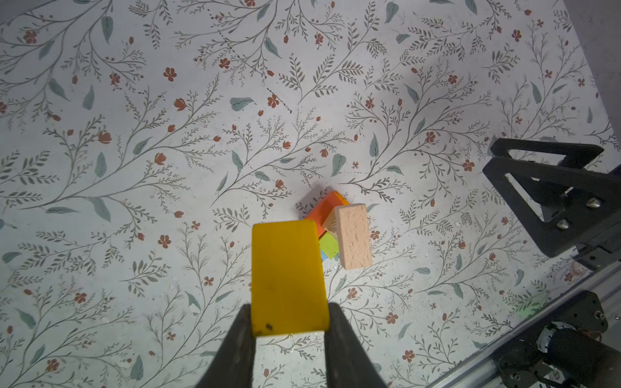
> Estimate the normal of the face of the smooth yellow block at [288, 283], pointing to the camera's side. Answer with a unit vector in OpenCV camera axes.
x=0.03, y=-0.49, z=-0.87
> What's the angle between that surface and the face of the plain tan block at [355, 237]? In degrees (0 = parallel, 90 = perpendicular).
32 degrees
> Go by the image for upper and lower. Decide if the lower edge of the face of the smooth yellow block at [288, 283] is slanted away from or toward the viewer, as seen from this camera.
toward
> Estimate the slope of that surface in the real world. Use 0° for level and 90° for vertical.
32 degrees
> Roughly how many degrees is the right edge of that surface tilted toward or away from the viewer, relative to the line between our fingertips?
toward by 3 degrees
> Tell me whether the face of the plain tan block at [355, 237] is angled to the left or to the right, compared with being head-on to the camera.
right
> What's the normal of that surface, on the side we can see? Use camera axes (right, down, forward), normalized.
x=0.20, y=0.02, z=-0.98
